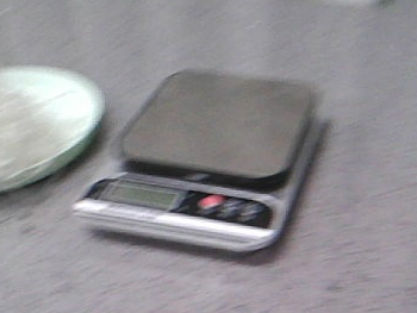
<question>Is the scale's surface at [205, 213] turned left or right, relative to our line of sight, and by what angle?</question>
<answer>8° left</answer>
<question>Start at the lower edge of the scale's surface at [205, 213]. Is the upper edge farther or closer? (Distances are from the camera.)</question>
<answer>farther</answer>
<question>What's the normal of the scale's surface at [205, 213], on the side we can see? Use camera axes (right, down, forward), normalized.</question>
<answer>(-0.09, -0.77, -0.64)</answer>
